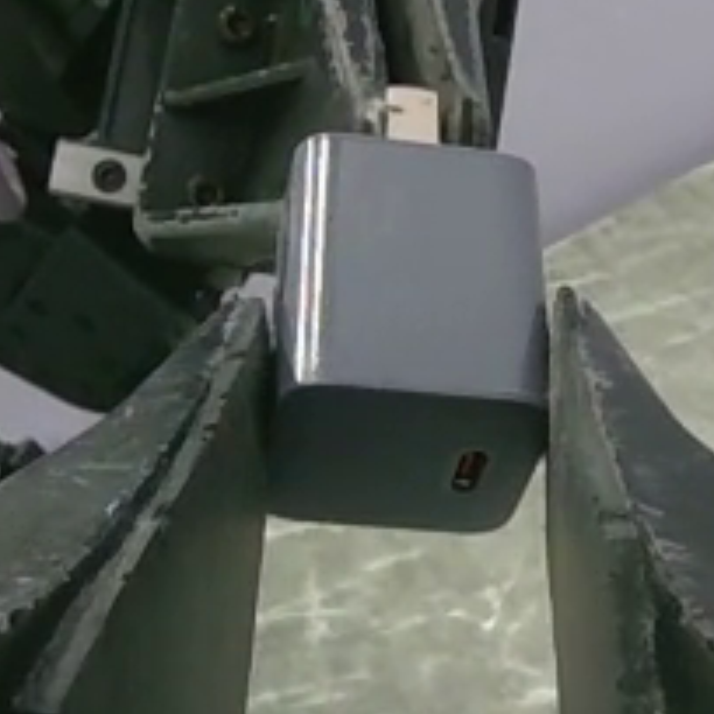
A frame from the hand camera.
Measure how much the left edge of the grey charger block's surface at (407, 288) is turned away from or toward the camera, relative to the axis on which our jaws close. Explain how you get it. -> Normal (right, down, forward): (0.13, -0.56, -0.82)
Line between the fingertips: (1.00, 0.01, -0.08)
Result: 11° toward the camera
